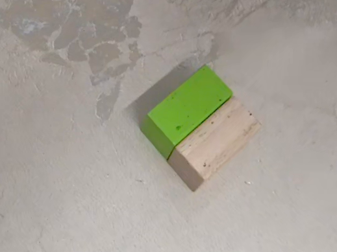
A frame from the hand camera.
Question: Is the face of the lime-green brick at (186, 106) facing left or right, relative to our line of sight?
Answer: Right.

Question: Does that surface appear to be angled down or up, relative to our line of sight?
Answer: Up.

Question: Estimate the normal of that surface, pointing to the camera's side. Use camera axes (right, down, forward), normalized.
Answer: x=0.18, y=-0.39, z=-0.90

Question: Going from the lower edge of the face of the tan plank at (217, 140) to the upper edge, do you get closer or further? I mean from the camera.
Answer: Further.

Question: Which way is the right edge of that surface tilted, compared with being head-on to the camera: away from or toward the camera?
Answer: Away.

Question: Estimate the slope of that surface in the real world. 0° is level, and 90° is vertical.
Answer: 0 deg.

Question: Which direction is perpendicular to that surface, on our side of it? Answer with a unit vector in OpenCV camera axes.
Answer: x=0.18, y=-0.39, z=-0.90

